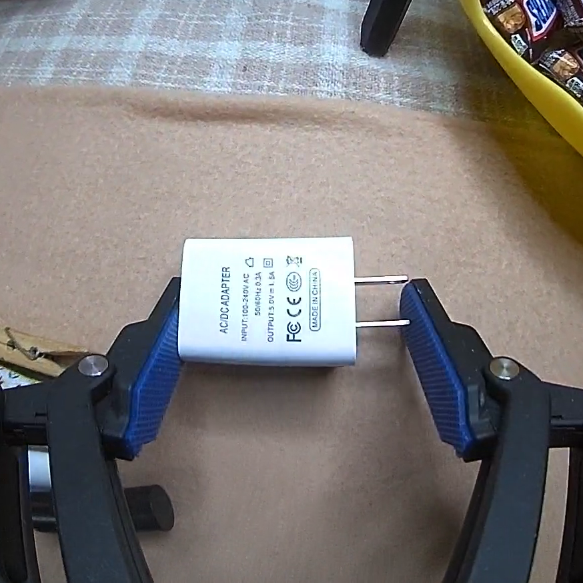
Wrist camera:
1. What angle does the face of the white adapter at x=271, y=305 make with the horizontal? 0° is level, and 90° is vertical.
3°
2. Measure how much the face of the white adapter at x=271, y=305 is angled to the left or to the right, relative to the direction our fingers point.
Left by 3°
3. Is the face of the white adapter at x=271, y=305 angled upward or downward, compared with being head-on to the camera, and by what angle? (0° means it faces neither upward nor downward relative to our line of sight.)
Up by 10°
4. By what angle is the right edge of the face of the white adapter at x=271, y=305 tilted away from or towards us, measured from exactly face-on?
Towards by 6°
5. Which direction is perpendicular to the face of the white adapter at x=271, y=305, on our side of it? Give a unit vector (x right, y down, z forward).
(-0.05, -0.20, -0.98)
